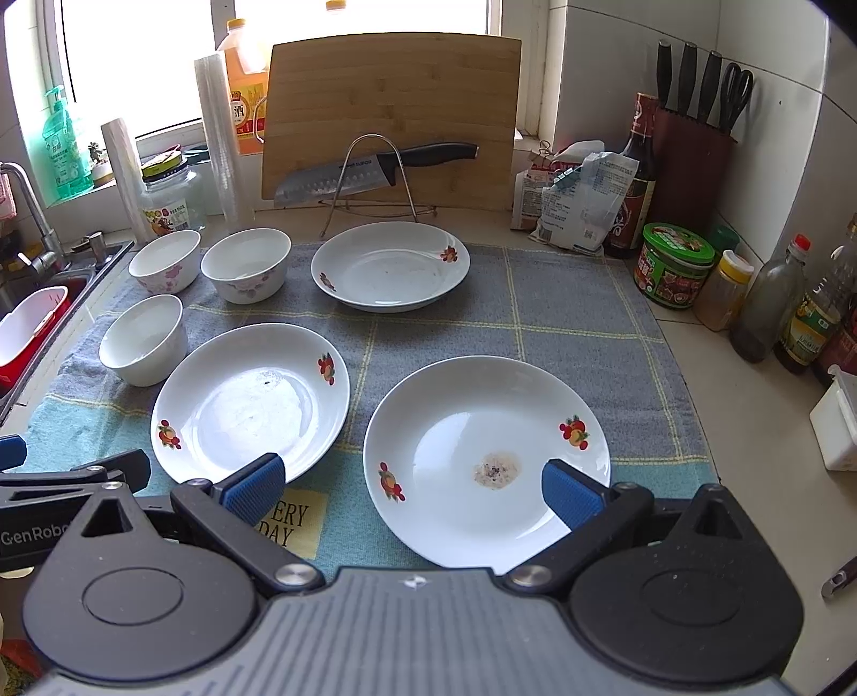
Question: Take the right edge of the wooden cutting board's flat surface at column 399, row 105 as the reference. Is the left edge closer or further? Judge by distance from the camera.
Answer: further

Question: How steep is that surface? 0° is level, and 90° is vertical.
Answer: 68 degrees

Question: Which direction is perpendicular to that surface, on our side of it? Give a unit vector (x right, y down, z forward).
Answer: x=-0.13, y=0.39, z=-0.91

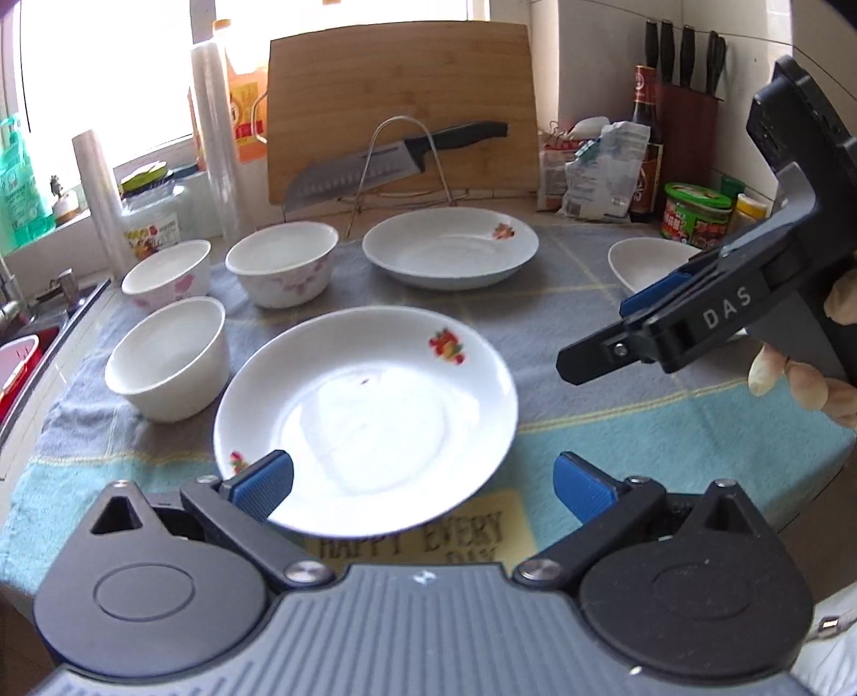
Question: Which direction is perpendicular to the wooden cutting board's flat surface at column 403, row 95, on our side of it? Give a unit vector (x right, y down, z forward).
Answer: x=0.04, y=0.30, z=-0.95

